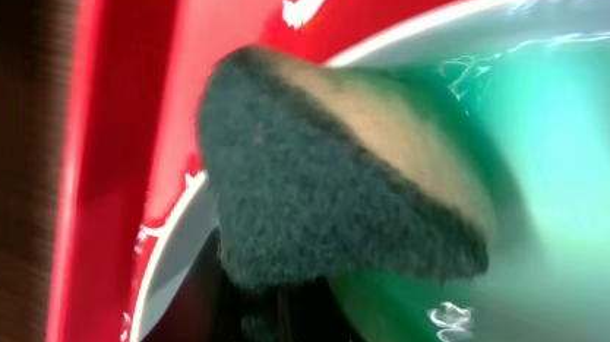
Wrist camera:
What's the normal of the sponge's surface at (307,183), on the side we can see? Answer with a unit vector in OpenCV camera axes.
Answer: x=-0.22, y=0.22, z=-0.95
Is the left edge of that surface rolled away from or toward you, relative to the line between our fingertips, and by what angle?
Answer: away from me by 18°
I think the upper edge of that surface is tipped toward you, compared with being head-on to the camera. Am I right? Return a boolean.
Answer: true
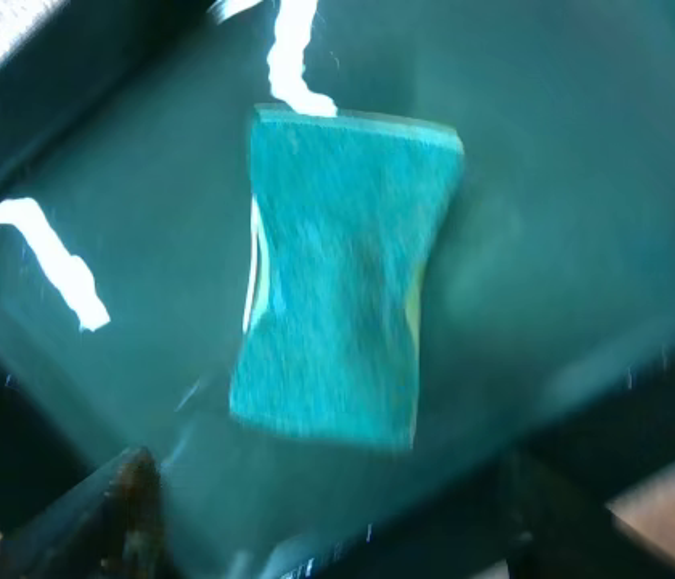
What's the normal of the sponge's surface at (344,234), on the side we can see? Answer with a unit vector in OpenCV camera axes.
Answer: x=-0.02, y=0.32, z=-0.95
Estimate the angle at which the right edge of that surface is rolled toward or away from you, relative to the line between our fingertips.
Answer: toward me by 2°
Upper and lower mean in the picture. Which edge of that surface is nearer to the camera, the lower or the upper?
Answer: the upper edge
